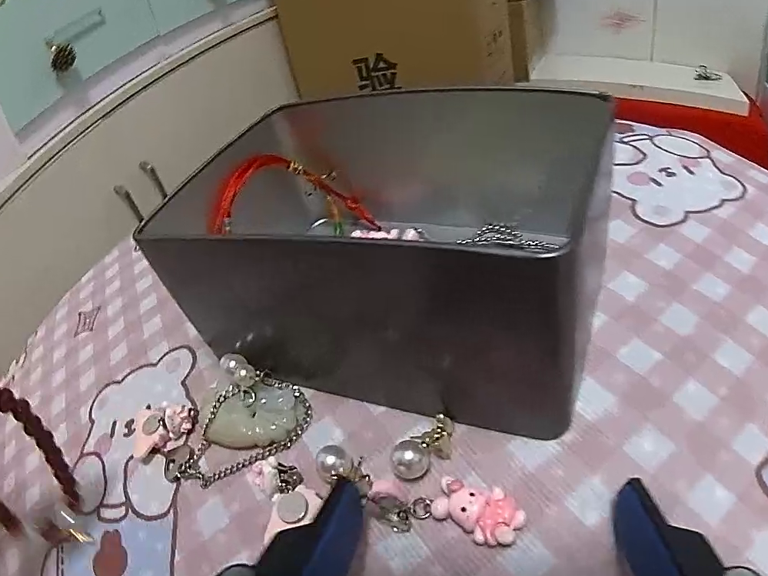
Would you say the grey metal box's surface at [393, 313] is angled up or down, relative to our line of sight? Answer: Down
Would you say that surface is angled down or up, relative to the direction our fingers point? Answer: Down
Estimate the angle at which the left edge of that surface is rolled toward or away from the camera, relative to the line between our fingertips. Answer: 17° away from the camera
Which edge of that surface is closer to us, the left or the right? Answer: The right edge
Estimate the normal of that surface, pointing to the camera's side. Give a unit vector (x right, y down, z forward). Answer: [-0.42, 0.67, -0.61]
